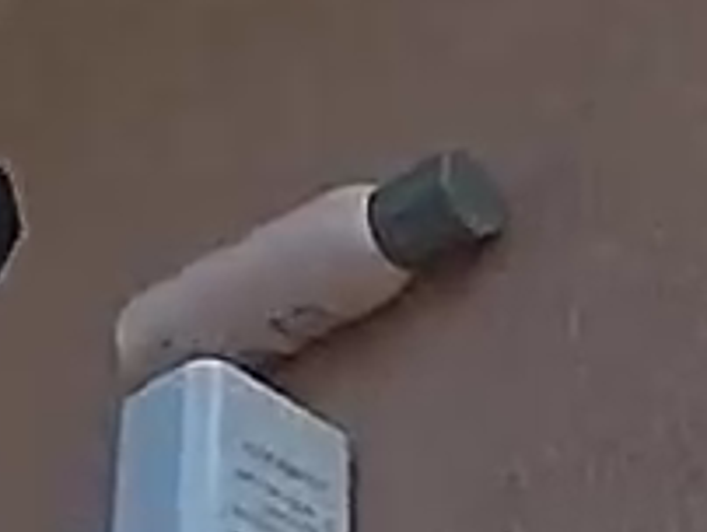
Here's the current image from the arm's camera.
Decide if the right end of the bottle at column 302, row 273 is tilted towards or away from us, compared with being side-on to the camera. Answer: towards
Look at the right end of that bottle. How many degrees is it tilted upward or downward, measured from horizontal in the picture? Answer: 24 deg up
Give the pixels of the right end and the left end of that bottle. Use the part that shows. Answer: column 498, row 189 and column 107, row 360
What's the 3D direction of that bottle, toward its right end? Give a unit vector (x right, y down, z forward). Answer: x=0.83, y=-0.34, z=-0.45
